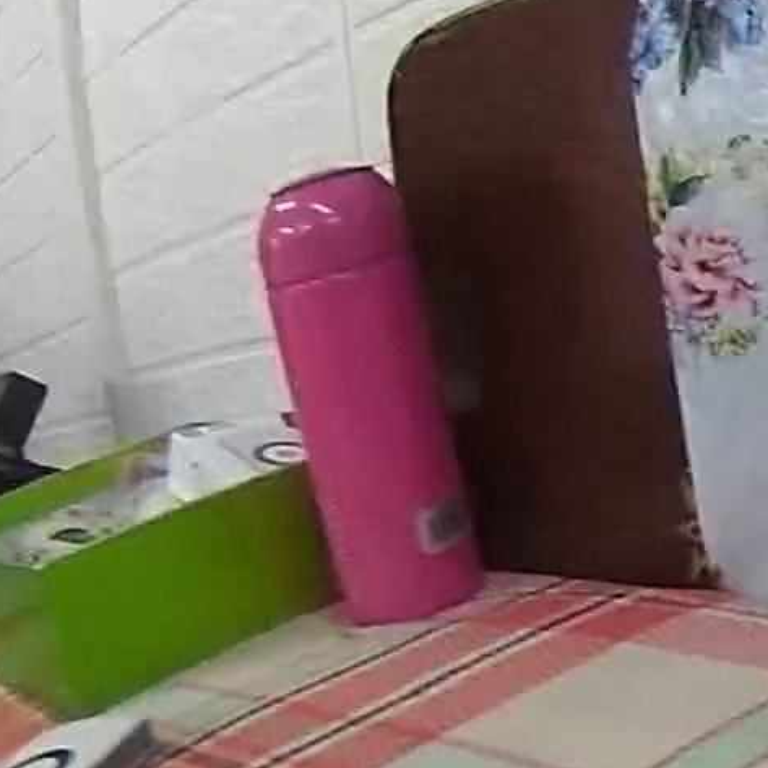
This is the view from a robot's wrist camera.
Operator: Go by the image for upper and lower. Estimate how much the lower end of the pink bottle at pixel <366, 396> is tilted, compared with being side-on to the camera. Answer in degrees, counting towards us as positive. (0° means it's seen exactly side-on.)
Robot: -7
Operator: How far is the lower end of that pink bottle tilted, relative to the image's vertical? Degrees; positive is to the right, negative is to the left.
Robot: 14
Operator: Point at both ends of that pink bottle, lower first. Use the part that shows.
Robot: <425, 618> and <318, 175>
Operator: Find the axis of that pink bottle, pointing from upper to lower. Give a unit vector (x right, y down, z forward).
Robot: [0.26, 0.96, 0.11]
